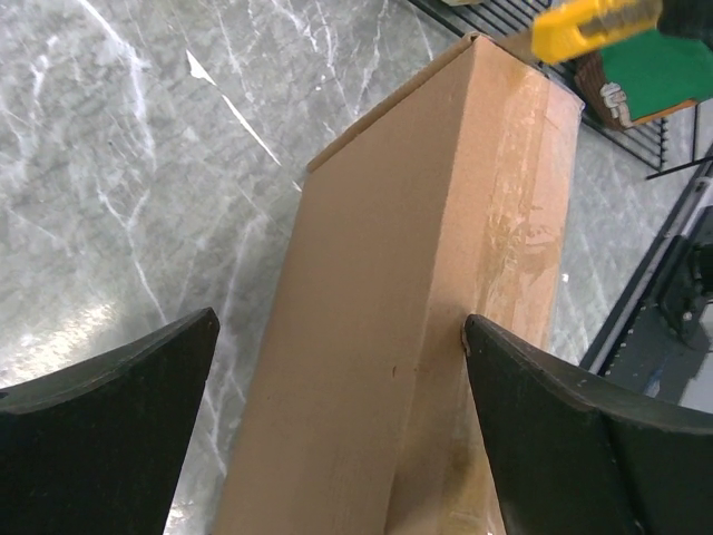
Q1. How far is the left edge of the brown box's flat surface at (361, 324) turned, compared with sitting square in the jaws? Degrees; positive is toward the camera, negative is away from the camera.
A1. -59

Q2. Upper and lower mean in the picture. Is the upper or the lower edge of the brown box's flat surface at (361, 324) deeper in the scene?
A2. upper

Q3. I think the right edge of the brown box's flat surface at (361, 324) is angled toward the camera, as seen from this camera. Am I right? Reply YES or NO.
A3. YES

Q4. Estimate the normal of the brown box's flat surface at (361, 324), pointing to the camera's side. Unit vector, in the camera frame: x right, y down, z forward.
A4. (-0.86, -0.30, -0.42)

